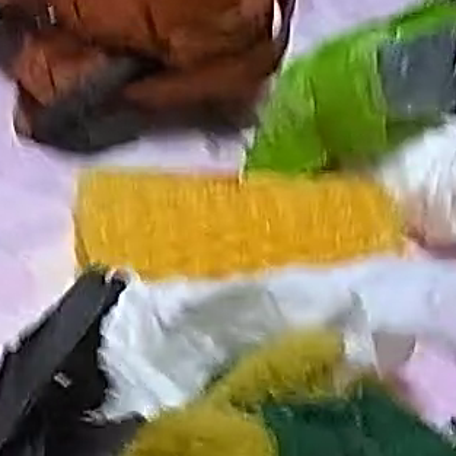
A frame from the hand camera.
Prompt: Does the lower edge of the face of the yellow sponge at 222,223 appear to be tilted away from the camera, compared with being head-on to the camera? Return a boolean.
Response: false

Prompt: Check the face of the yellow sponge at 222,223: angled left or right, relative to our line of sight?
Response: right

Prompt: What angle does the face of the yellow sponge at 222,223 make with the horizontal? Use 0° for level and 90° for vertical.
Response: 10 degrees

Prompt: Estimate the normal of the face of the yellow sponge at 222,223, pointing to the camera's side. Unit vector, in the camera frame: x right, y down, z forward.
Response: [0.21, -0.66, -0.72]

